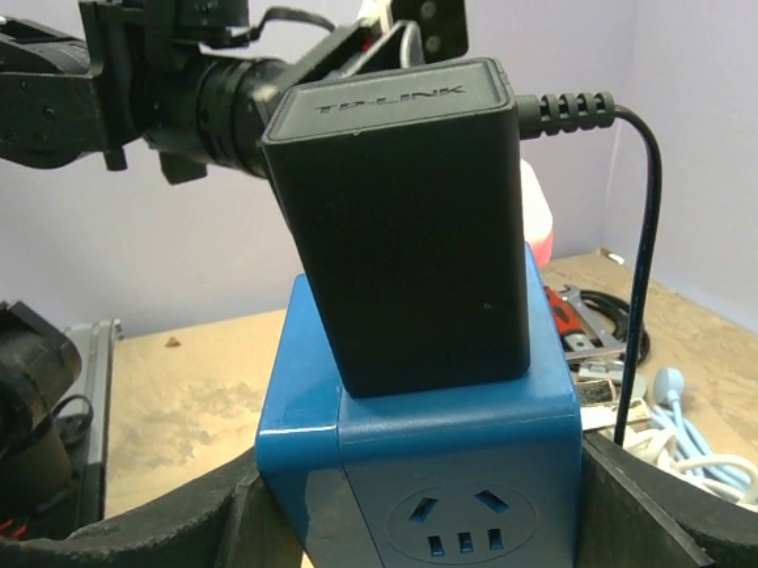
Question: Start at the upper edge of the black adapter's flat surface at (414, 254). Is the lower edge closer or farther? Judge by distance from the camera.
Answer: farther

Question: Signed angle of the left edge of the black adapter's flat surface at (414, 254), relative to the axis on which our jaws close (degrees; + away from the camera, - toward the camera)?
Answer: -3

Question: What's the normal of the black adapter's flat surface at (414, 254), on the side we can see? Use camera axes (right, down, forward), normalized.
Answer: [-0.04, 0.57, -0.82]

